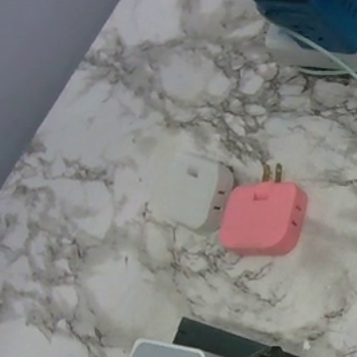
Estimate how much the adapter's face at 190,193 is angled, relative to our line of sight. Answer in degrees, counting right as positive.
-51
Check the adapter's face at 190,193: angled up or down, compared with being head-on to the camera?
Up.
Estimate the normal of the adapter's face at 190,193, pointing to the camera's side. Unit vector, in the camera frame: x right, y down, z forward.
(-0.77, -0.26, -0.59)
